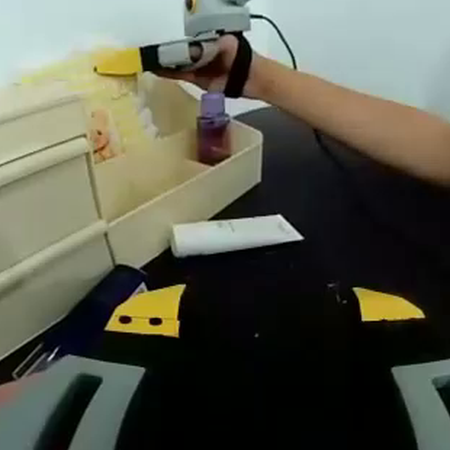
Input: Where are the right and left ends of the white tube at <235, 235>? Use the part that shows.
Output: <301, 226> and <170, 242>
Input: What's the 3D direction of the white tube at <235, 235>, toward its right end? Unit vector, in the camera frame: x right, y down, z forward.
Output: x=0.91, y=-0.09, z=0.40
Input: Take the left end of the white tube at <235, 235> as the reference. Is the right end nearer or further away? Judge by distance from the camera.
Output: Further away.
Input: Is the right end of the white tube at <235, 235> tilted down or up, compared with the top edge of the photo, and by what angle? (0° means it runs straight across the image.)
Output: 7 degrees up.
